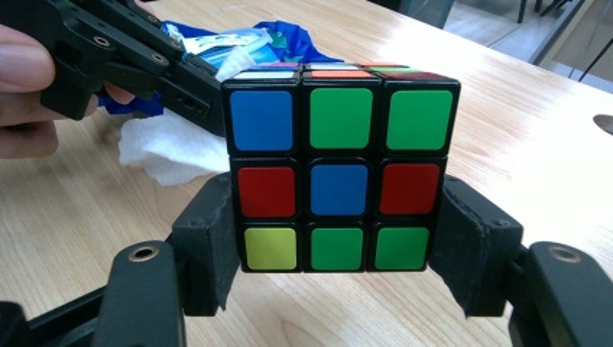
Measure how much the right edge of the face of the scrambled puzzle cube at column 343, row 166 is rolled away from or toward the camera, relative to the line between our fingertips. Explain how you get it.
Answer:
Normal (right, down, forward): x=0.01, y=0.37, z=-0.93
Line between the fingertips: x=1.00, y=0.01, z=0.01
Result: 0 deg.
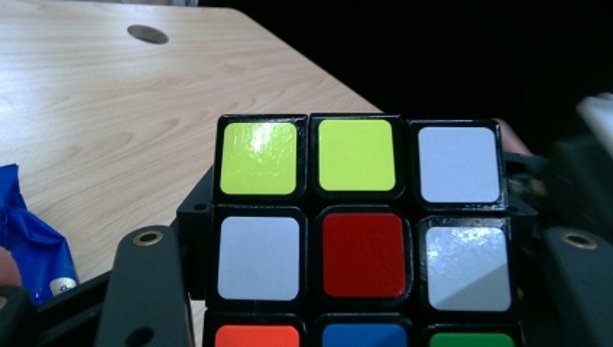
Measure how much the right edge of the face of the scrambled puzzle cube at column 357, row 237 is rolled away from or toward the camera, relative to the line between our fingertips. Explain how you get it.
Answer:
Normal (right, down, forward): x=-0.06, y=-0.15, z=-0.99
Line between the fingertips: x=1.00, y=0.00, z=0.00
Result: Toward the camera by 4 deg.
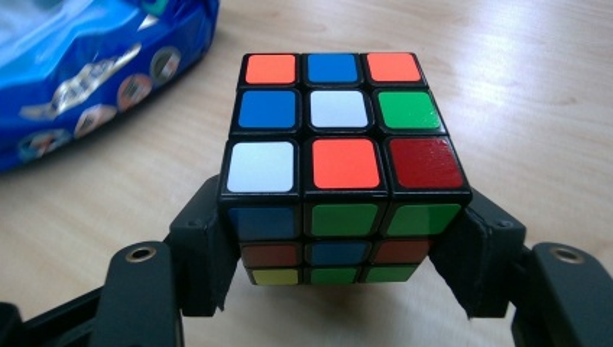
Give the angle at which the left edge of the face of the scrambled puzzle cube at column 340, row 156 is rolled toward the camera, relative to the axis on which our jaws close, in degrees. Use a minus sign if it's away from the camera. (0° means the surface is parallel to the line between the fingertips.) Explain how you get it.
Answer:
Normal (right, down, forward): x=0.02, y=-0.55, z=-0.83
Line between the fingertips: x=1.00, y=0.01, z=0.01
Result: 0
